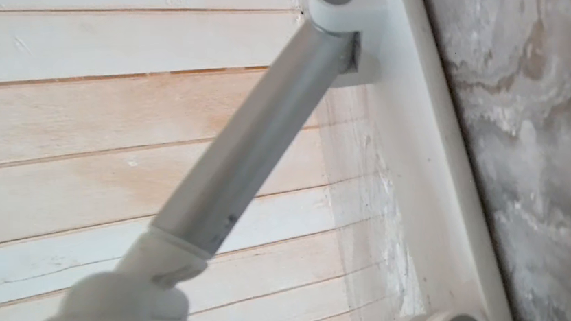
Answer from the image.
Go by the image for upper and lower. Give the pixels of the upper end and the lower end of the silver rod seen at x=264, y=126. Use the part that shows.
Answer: x=339, y=22 and x=180, y=243
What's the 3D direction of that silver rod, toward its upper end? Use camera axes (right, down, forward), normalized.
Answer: x=0.52, y=-0.83, z=0.22
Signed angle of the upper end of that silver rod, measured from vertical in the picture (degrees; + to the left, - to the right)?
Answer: -36
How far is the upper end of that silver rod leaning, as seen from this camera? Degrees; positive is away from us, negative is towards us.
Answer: 15
